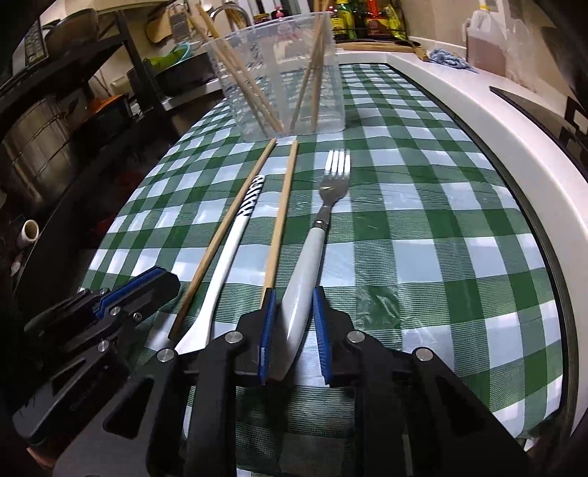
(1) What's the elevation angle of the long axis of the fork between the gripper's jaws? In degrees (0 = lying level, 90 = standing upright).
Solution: 4°
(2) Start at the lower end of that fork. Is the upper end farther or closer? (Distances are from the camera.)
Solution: farther
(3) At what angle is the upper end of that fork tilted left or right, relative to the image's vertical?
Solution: 18° right
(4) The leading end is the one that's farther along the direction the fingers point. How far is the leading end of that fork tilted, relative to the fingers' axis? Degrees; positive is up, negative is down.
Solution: 38
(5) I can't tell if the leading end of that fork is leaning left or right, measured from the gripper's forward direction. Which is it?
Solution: right
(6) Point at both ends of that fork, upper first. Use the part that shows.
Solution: (344, 149) and (271, 378)
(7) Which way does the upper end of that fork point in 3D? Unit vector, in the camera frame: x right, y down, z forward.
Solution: (0.30, -0.75, 0.59)
